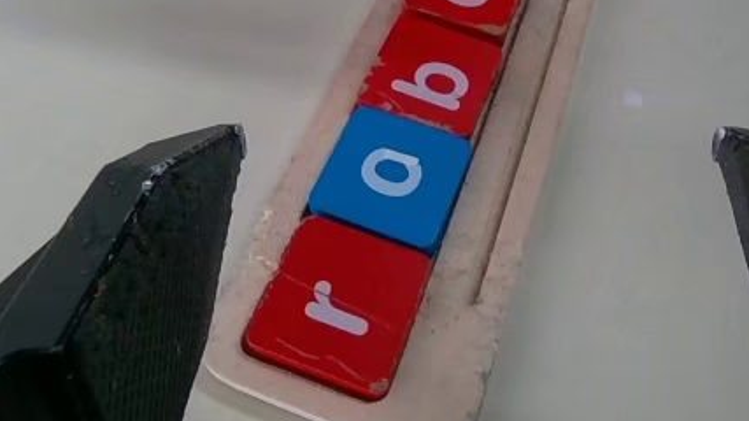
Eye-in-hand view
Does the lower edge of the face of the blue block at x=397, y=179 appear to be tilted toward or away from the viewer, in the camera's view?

toward the viewer

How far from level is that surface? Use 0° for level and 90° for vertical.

1 degree

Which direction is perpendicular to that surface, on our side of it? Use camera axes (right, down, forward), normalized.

x=-0.05, y=-0.47, z=-0.88

